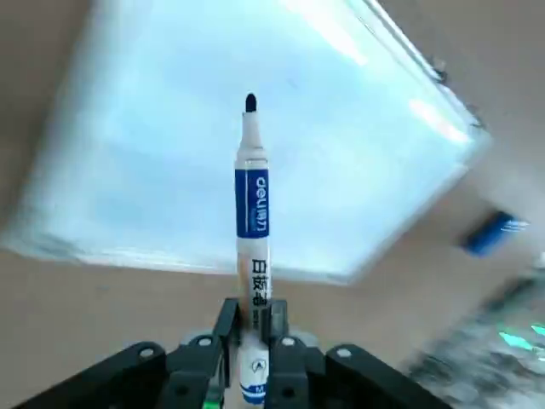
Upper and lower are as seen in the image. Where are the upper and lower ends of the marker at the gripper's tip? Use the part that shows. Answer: (250, 94) and (254, 404)
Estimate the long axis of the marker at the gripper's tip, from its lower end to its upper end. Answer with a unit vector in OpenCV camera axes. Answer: (0.00, -0.99, -0.17)
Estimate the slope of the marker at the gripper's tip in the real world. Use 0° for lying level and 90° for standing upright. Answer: 34°.
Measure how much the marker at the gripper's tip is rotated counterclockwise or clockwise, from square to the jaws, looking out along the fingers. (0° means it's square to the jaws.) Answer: 0°.
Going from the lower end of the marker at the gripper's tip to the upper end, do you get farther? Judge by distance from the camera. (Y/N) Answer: N
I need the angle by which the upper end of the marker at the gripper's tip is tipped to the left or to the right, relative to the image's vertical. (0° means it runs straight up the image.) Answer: 1° left.
